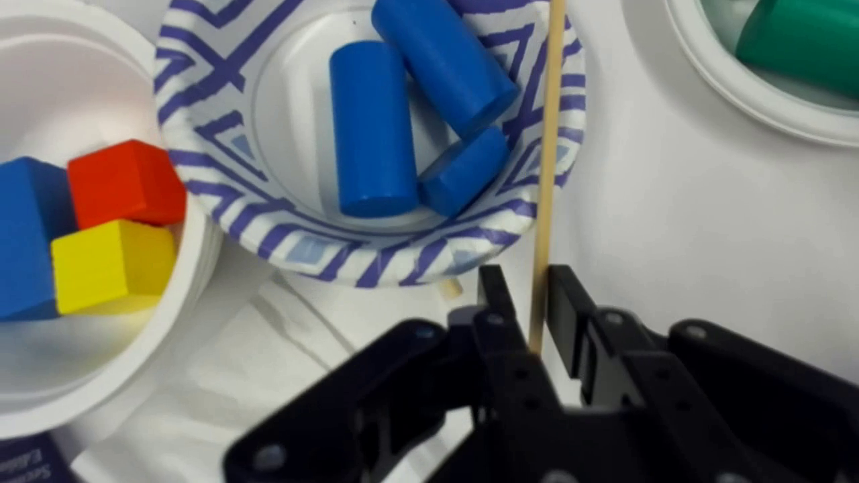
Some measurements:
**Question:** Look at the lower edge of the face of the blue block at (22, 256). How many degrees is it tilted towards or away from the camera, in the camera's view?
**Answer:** Towards by 7 degrees.

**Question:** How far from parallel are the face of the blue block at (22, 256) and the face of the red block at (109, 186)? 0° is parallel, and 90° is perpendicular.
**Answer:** 9 degrees.

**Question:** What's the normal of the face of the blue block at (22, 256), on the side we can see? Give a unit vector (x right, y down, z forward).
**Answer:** (-0.04, -0.12, -0.99)

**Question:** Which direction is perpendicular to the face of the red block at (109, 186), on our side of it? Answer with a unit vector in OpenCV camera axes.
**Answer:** (-0.19, -0.11, -0.98)

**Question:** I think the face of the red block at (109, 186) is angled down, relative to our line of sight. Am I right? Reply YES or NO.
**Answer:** NO

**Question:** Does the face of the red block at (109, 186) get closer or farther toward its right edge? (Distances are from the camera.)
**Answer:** Closer.

